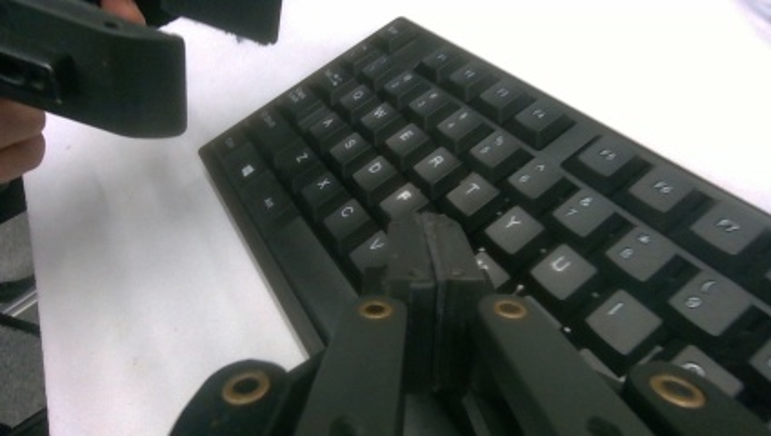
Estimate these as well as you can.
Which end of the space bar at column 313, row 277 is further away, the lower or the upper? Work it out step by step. Ends: lower column 345, row 330; upper column 281, row 224
Axis, upper to lower (right, down, forward): (0.53, 0.63, -0.57)
Result: the upper end
